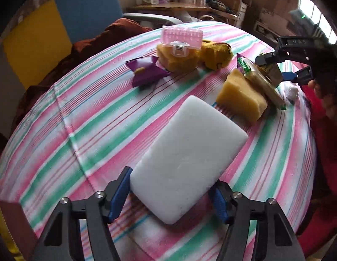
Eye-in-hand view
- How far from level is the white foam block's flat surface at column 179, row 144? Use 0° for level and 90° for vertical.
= 22°
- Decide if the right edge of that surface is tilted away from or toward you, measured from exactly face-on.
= Toward
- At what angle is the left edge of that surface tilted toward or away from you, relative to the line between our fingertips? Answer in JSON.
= {"direction": "away", "degrees": 19}
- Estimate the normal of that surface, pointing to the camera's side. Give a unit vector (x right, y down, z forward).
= x=-0.31, y=-0.23, z=-0.92
